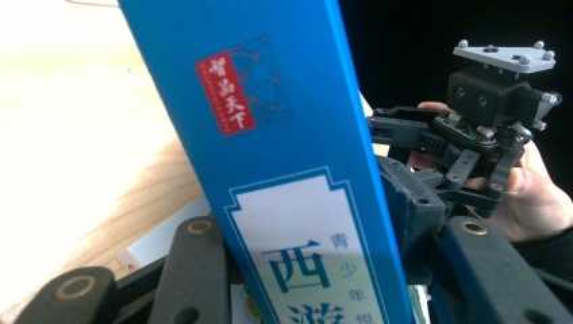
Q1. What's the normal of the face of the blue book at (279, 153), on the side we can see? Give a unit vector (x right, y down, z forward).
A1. x=-0.09, y=0.36, z=-0.93

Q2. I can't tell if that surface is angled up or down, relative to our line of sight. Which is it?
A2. down

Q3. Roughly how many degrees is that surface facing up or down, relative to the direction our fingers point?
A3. 3 deg down

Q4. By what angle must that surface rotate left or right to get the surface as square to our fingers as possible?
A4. turn it 5 deg right

